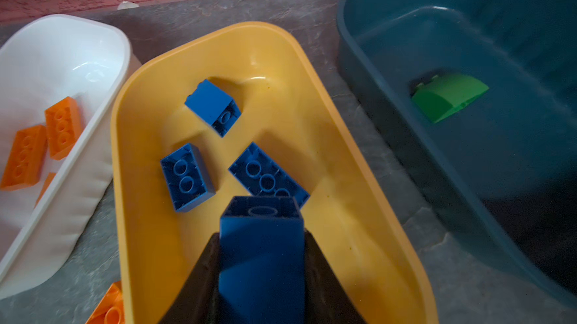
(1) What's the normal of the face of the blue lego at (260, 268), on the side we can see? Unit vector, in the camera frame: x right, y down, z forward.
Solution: (0.04, -0.09, -1.00)
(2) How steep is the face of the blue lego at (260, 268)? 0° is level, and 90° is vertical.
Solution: 10°
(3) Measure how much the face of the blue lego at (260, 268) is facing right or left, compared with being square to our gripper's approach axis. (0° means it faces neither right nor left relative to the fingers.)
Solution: left by 8°
